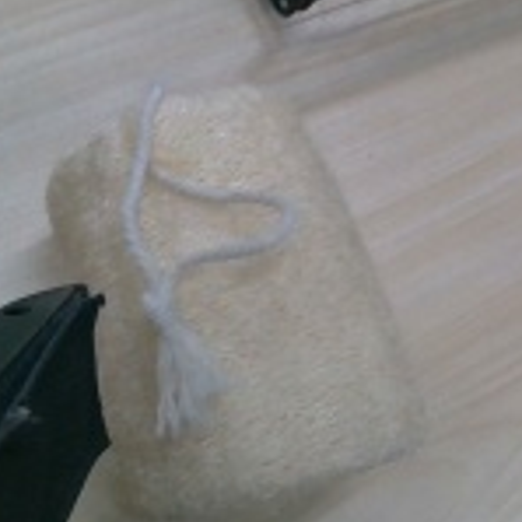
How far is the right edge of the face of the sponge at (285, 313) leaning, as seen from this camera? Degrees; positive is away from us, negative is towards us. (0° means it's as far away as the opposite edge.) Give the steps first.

Normal (right, down, forward): x=0.36, y=-0.29, z=-0.89
Result: 23

